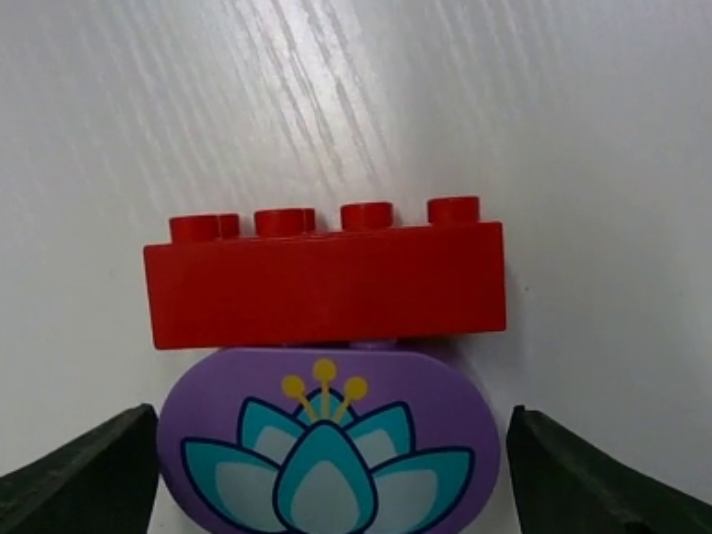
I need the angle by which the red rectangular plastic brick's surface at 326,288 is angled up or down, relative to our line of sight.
4 degrees down
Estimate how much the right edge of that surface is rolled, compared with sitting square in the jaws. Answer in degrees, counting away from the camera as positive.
-5
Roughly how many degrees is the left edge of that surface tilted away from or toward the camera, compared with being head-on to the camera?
7 degrees away
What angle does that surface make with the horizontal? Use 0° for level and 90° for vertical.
2 degrees
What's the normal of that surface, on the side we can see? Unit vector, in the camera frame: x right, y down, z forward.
(-0.09, 0.04, -1.00)
